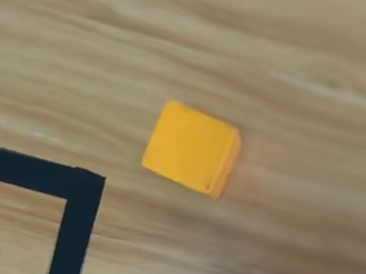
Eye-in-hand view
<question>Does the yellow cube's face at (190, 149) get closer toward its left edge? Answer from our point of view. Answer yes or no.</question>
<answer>No</answer>
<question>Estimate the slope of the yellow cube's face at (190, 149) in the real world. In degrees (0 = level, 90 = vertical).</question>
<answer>2 degrees</answer>
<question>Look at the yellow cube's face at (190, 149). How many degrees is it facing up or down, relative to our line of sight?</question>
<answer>Up by 13 degrees</answer>
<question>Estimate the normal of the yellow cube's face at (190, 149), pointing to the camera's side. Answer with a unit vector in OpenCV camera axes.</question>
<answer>[-0.19, -0.25, -0.95]</answer>
